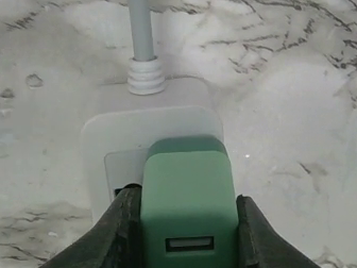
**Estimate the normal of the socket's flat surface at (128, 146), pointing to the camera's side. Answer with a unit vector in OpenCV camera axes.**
x=-0.03, y=0.39, z=-0.92

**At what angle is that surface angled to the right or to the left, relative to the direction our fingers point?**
Right by 2 degrees.

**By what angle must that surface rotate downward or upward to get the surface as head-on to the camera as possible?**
Turn it up by 25 degrees.

